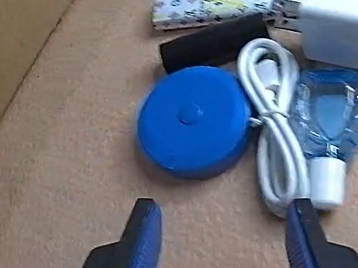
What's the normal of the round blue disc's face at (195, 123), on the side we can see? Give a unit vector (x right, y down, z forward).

[-0.35, -0.38, -0.86]

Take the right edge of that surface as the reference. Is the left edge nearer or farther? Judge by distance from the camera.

farther

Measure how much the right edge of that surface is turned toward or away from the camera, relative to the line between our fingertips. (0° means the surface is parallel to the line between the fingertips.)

toward by 16°

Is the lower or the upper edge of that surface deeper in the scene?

upper

